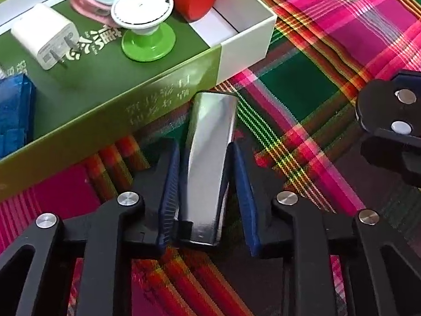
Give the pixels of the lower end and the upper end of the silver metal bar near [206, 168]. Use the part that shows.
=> [196, 244] and [215, 92]
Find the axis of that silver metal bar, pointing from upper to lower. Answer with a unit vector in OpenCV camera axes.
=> x=-0.11, y=0.92, z=-0.37
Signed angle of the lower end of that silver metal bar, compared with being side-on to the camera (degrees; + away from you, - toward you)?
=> -21
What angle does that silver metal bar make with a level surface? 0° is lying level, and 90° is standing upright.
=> 5°
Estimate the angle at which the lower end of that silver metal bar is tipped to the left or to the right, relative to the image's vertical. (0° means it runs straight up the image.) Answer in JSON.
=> {"direction": "left", "degrees": 7}
